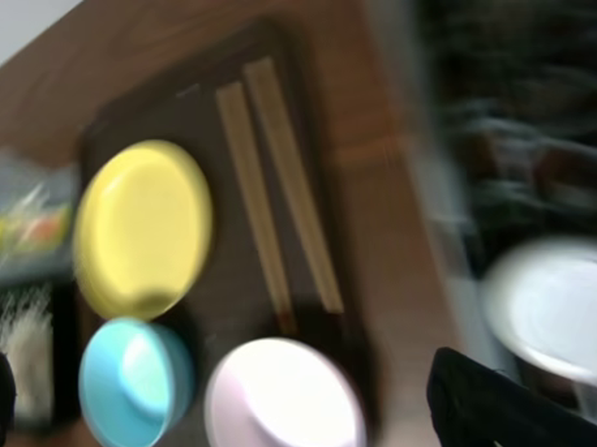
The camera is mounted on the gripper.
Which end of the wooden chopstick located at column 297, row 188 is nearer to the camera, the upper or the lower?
lower
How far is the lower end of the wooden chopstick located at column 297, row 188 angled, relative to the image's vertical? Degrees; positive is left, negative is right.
-18
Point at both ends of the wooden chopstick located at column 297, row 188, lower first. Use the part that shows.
column 337, row 313 and column 256, row 60
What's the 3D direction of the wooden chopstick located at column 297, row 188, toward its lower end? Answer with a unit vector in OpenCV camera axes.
(0.29, 0.93, -0.24)
